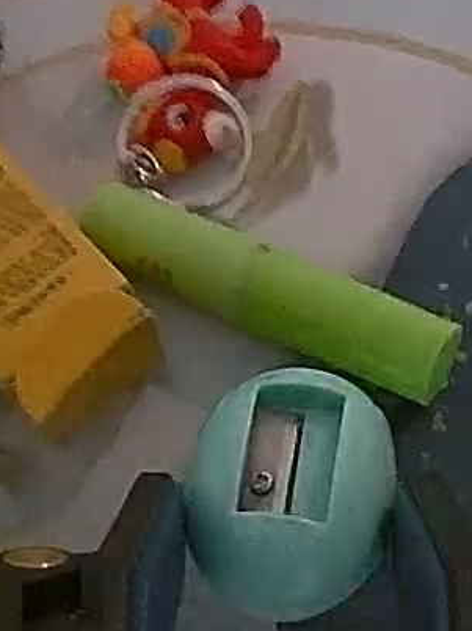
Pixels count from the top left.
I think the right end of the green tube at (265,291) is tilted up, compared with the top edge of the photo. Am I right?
no
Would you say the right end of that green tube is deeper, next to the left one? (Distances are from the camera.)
no
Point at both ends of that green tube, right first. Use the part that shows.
(449,374) and (82,207)
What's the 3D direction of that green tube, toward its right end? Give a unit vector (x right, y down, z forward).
x=0.83, y=0.39, z=-0.40
